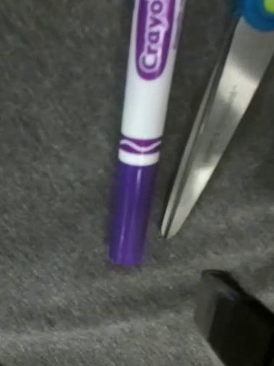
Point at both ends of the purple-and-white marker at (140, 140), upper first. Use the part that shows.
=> (161, 0) and (122, 265)
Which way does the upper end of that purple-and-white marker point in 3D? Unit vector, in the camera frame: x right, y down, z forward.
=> x=0.11, y=-0.83, z=-0.54
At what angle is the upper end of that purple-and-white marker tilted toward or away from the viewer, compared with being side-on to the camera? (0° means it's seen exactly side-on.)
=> Toward by 30°.
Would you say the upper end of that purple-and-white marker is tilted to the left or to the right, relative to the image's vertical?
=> Right.
